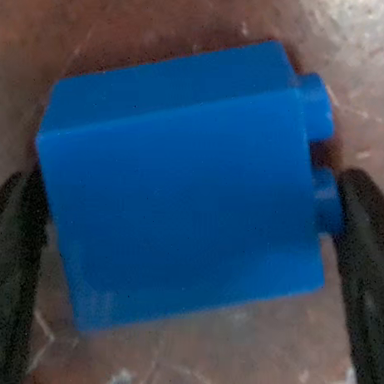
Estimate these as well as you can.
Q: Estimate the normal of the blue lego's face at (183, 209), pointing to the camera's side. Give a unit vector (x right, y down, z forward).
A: (0.03, 0.59, -0.81)
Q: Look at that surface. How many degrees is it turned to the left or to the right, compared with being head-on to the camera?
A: Right by 1 deg.
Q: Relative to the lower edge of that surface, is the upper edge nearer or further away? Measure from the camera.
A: Nearer.
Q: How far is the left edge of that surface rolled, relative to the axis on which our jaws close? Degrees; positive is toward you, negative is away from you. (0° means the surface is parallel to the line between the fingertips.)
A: 1
